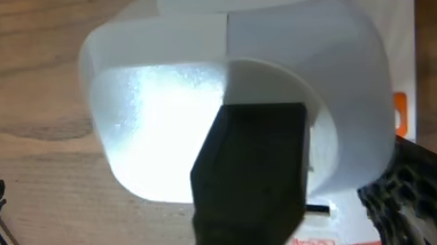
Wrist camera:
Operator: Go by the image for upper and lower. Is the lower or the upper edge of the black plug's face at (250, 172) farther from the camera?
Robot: the upper edge
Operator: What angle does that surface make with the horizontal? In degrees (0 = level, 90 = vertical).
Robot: 90°
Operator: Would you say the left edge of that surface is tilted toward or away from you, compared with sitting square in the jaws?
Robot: away from me
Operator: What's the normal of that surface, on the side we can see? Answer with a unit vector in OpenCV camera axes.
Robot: (-0.12, -0.81, -0.57)
